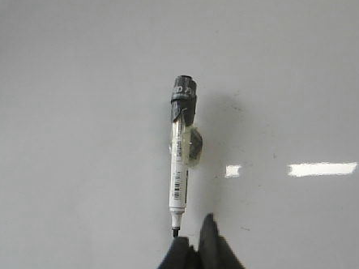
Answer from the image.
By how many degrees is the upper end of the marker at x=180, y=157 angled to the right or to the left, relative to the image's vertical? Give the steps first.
Ends: upper x=184, y=75; lower x=175, y=237
Result: right by 3°
